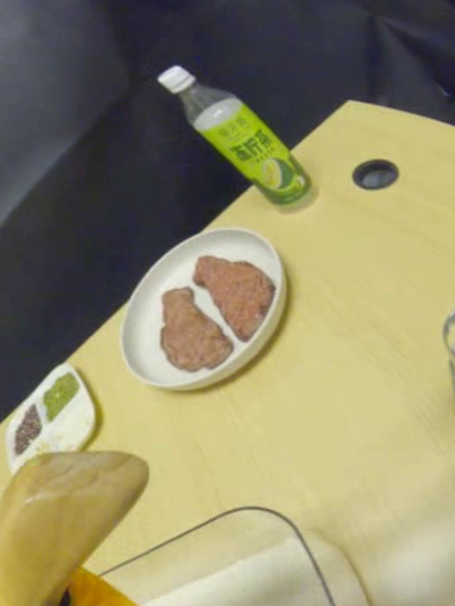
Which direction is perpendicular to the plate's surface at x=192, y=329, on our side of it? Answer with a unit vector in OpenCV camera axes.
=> [-0.55, -0.49, -0.67]
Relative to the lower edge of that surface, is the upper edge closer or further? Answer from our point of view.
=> further
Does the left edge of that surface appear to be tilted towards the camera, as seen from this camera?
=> no
